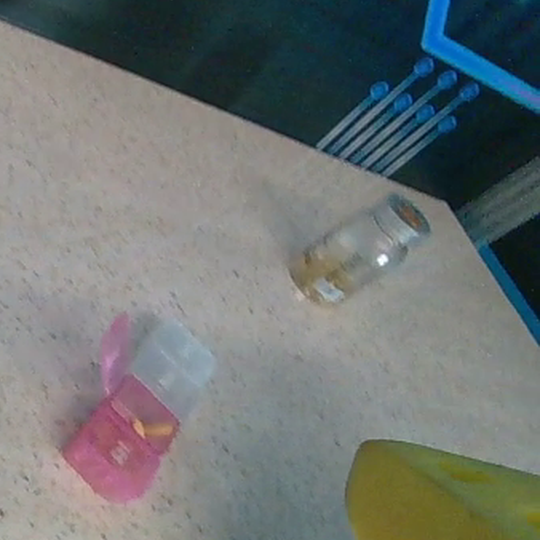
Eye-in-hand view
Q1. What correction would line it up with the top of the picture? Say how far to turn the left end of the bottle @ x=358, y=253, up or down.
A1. turn it 35° up

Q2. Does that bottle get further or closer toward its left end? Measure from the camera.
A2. further

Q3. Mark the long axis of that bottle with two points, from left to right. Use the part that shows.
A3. x=302, y=292 and x=419, y=210

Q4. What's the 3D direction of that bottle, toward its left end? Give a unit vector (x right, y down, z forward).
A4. x=-0.71, y=0.57, z=0.42

